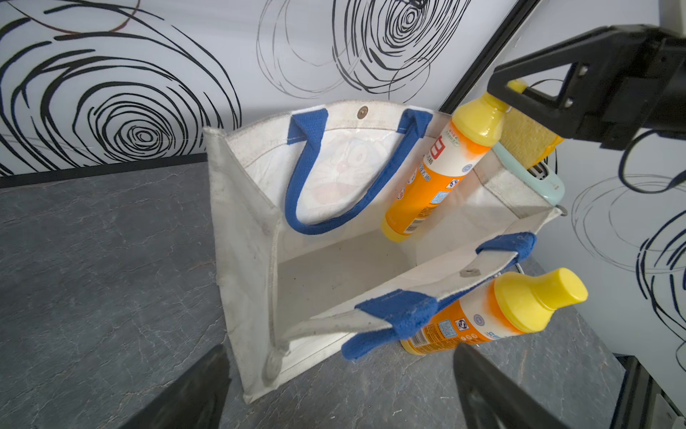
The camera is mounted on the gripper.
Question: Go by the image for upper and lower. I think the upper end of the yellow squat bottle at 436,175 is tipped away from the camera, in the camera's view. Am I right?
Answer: no

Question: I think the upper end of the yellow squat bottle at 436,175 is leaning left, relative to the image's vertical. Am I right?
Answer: no

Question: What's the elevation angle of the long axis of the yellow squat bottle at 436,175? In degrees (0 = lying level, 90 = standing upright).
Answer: 85 deg

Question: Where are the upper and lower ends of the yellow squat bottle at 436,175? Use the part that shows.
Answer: 499,99 and 387,237

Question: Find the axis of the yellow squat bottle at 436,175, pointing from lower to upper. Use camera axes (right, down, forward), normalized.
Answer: [0.27, -0.55, -0.79]

